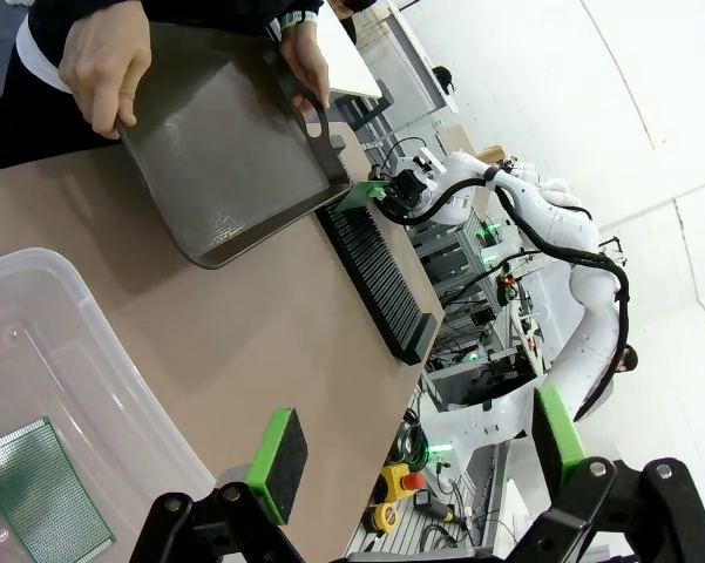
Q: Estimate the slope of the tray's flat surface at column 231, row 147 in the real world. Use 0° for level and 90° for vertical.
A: 6°
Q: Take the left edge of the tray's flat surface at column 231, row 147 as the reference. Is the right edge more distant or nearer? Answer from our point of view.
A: more distant
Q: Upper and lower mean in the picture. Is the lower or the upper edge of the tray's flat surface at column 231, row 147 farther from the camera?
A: upper
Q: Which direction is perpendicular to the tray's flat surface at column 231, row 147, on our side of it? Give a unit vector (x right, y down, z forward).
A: [0.82, -0.26, -0.51]
